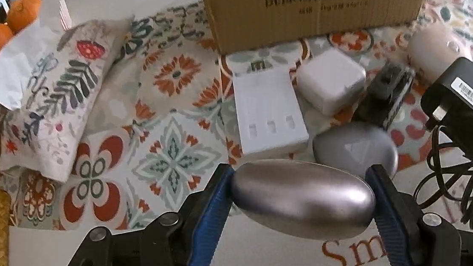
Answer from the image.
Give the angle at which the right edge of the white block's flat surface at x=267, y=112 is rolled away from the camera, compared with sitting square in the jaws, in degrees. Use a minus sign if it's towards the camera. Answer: -2
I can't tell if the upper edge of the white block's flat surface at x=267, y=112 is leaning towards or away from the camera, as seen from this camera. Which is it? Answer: Away
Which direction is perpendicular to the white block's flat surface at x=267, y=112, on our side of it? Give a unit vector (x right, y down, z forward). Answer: [-0.21, -0.48, -0.85]
